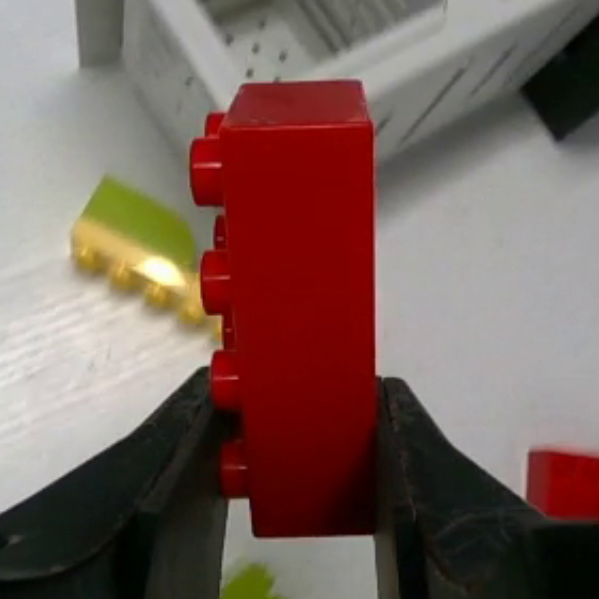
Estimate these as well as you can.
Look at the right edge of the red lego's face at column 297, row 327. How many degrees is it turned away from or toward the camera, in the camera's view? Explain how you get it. Normal (right, down, forward): (-0.03, 0.37, -0.93)
Result: Toward by 2°.
